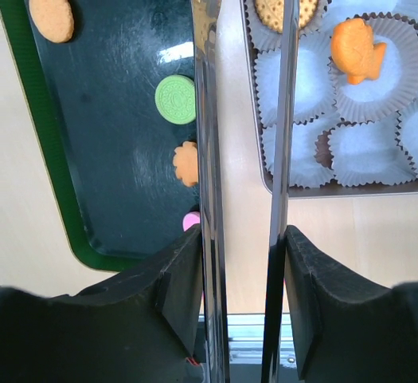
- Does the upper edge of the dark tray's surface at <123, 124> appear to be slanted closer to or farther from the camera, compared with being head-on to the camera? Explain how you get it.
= Normal (right, down, forward): x=-0.29, y=0.42, z=-0.86
Result: closer
